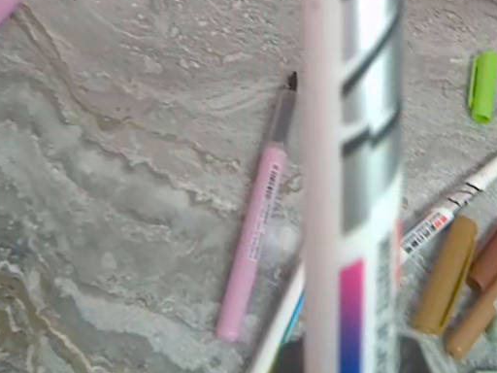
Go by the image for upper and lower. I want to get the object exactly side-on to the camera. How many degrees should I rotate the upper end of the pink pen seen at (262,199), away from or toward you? turn it 19 degrees toward me
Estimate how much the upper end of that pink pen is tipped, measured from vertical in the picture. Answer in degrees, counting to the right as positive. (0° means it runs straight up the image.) 14
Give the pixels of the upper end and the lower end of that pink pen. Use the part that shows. (293,73) and (226,340)
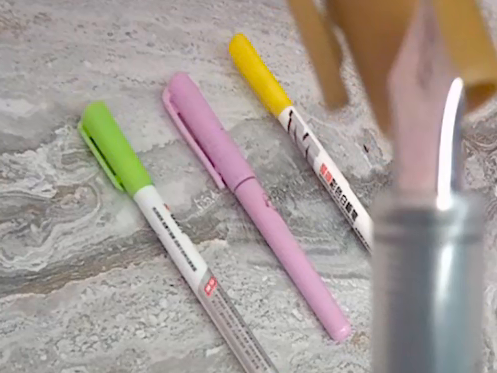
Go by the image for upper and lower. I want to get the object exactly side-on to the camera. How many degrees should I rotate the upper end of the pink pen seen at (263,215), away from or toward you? turn it 18 degrees toward me
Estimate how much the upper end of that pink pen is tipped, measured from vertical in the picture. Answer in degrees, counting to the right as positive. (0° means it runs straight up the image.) -35
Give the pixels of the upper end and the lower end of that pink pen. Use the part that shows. (168,79) and (347,337)
